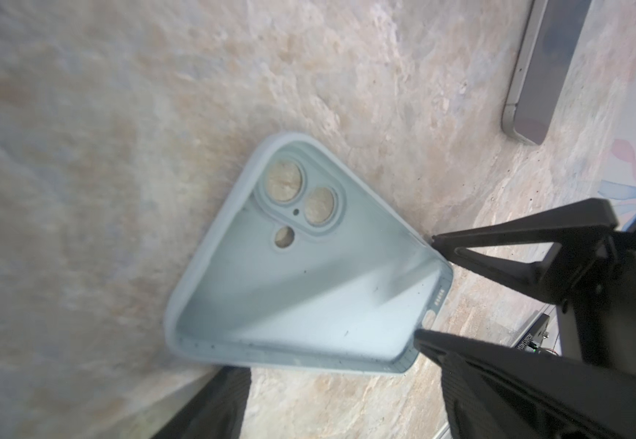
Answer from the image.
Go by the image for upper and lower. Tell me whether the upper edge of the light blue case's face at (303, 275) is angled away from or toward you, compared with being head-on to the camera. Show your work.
Normal (right, down, forward): [0.50, 0.25, -0.83]
Result: toward
